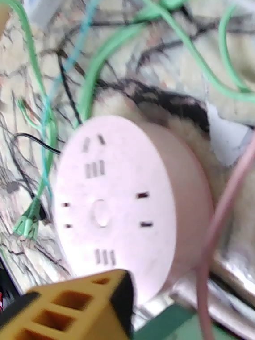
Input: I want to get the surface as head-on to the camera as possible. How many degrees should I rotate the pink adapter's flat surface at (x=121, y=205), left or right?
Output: Turn it right by 49°
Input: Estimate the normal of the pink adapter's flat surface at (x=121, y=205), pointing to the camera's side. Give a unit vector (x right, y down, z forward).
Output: x=-0.74, y=-0.04, z=-0.67
